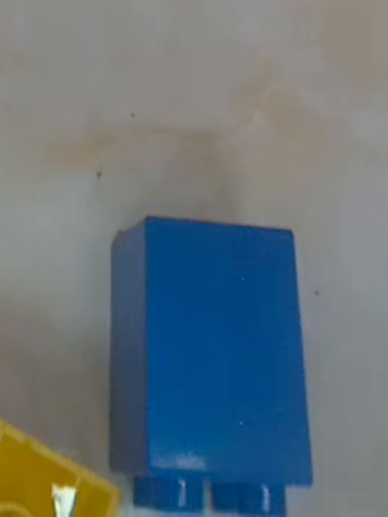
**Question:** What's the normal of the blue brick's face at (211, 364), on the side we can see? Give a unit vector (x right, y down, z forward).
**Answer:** [0.28, -0.11, -0.95]

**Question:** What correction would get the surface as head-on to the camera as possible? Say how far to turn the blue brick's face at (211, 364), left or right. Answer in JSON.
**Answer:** {"turn": "left", "degrees": 17}

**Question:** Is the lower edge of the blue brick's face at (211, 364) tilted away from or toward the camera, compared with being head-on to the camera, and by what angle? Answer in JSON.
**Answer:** {"direction": "toward", "degrees": 3}

